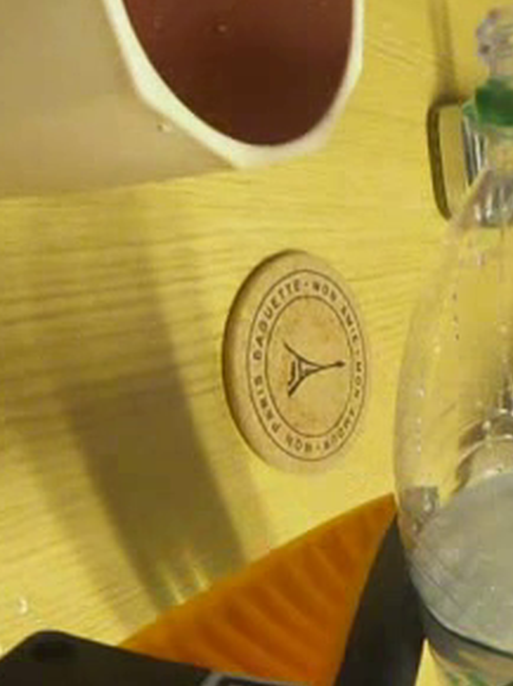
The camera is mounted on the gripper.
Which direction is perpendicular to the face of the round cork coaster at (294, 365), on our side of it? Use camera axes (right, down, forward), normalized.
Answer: [0.75, -0.02, -0.66]
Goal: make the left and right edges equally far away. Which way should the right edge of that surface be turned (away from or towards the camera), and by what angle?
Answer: Turn it 51 degrees towards the camera
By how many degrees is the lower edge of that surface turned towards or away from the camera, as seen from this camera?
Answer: 1 degree towards
